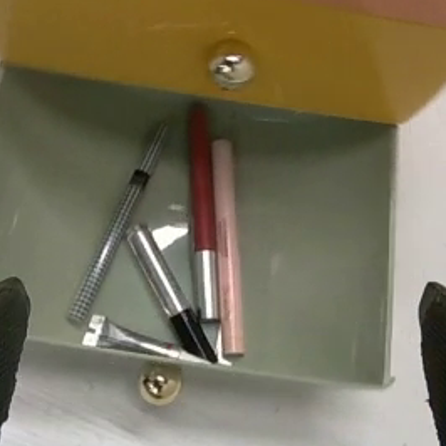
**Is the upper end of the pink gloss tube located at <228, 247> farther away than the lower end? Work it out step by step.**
Ends: upper <221, 139>; lower <234, 356>
Axis, lower to upper (right, down, forward): [-0.06, -0.95, 0.30]
Result: yes

